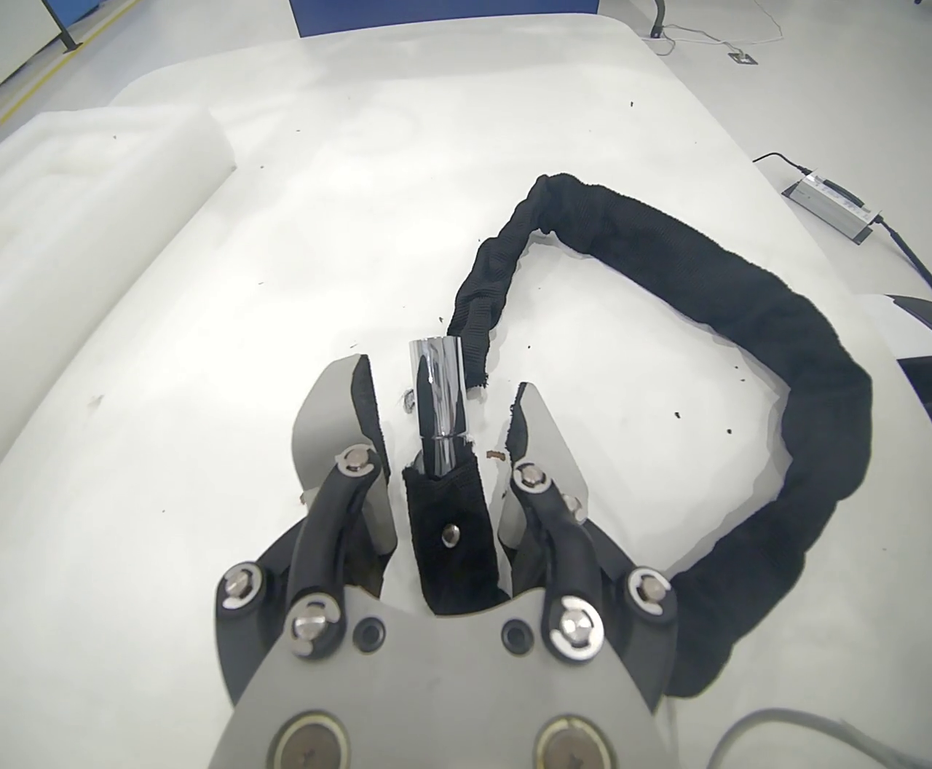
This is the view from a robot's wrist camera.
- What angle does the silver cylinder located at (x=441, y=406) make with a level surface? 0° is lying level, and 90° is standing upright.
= 18°
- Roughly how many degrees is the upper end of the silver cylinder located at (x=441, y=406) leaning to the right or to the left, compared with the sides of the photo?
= Left by 6°
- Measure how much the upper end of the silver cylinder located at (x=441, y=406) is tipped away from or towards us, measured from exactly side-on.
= Away by 6°
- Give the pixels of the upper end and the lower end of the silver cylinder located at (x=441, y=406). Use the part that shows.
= (x=434, y=337) and (x=448, y=475)
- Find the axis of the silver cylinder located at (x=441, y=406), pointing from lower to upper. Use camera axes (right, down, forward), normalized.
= [-0.11, -0.98, 0.16]
